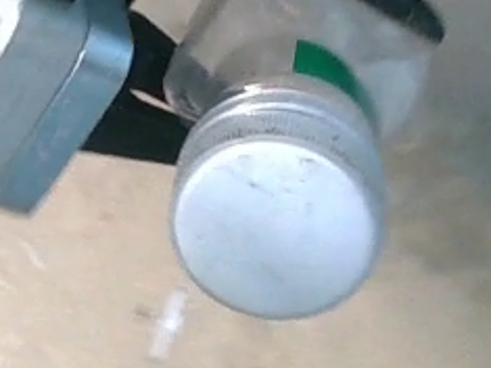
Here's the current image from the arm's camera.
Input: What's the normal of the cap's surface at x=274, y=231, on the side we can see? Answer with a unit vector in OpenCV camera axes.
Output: [-0.14, 0.49, -0.86]
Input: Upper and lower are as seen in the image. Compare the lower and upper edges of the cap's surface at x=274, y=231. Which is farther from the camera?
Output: the lower edge
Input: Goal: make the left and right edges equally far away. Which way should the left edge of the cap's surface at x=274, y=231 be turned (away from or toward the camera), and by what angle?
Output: turn it 8° toward the camera
